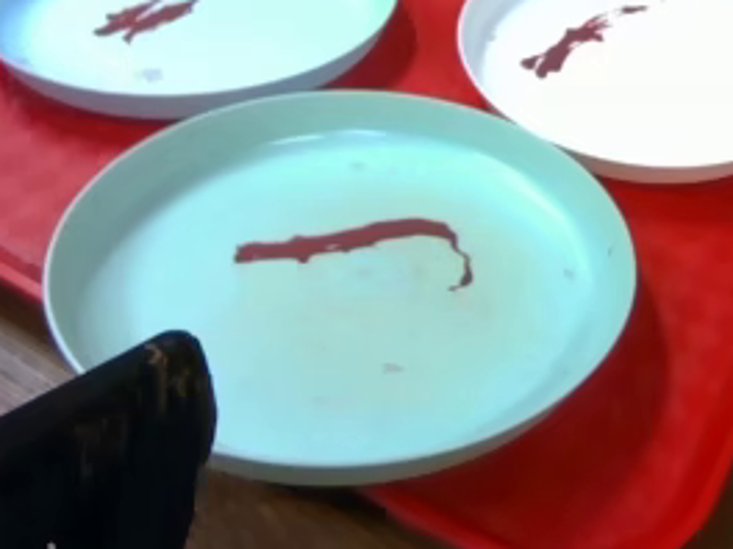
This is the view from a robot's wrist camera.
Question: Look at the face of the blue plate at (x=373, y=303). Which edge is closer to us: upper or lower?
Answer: lower

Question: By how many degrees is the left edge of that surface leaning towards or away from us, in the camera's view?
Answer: 0°

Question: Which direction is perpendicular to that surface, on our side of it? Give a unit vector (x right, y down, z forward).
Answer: [0.00, -0.72, -0.69]

